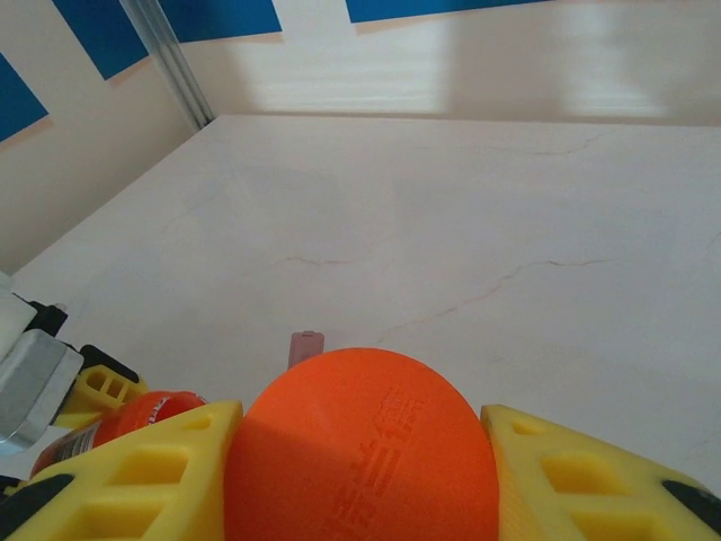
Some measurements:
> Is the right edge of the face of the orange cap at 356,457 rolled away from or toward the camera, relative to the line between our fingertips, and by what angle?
Away by 2 degrees.
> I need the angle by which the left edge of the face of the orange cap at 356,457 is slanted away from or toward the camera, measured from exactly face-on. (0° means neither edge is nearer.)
Toward by 2 degrees.
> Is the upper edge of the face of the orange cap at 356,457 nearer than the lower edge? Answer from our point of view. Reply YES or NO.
NO
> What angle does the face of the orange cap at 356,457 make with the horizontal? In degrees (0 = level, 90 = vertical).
23 degrees.
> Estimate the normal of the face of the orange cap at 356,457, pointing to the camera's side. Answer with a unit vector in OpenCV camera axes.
(0.04, -0.51, -0.86)
